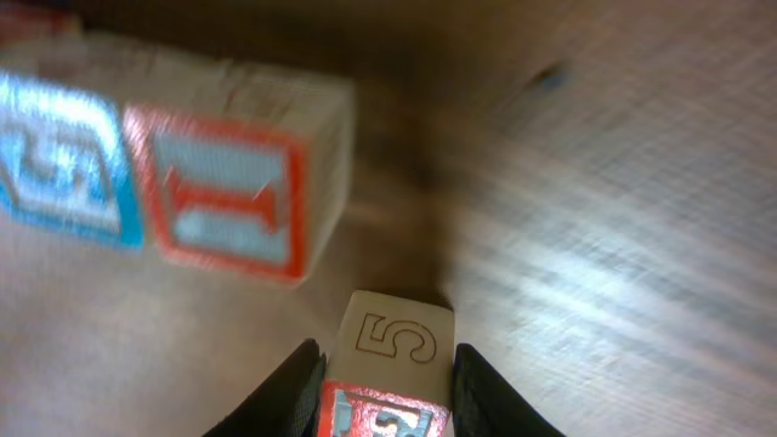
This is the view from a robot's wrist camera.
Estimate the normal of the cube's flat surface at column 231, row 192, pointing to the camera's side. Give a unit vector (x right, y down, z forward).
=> x=-0.16, y=0.52, z=-0.84
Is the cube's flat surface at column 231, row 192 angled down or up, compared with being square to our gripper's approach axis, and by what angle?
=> 7 degrees down
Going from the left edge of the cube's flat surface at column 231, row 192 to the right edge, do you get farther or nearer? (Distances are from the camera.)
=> nearer
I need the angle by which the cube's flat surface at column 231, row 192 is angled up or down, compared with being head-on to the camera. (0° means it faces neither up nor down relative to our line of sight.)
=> 32 degrees down
